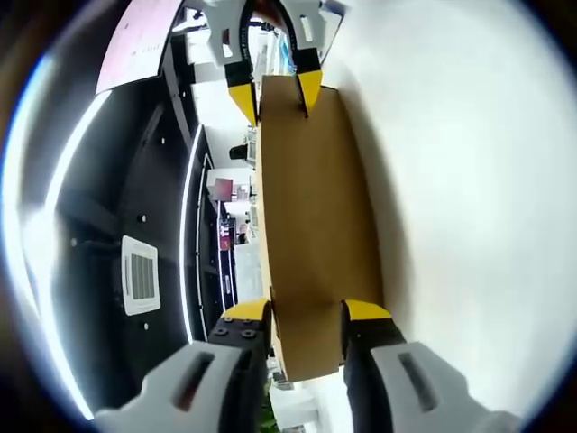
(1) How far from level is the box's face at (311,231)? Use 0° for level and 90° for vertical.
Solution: 90°
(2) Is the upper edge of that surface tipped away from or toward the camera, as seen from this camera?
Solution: away
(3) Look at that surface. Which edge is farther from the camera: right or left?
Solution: right
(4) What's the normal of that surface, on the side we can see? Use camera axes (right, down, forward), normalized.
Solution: [0.16, -0.27, -0.95]
